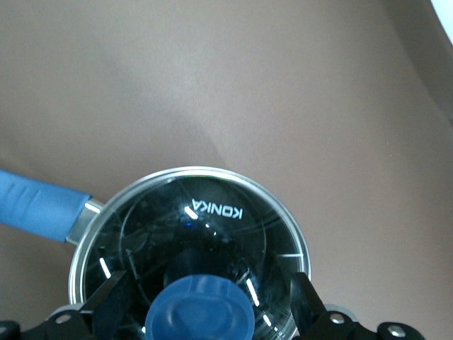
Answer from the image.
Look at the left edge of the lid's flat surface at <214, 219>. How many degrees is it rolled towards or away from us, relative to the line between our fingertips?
Towards us by 5°
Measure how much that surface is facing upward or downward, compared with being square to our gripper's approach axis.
0°
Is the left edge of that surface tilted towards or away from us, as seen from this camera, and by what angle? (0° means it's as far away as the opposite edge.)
Towards us by 2°
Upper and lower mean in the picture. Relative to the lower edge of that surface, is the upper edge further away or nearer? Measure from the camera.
Nearer
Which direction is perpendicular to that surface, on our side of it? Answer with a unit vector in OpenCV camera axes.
[0.08, 0.08, -0.99]
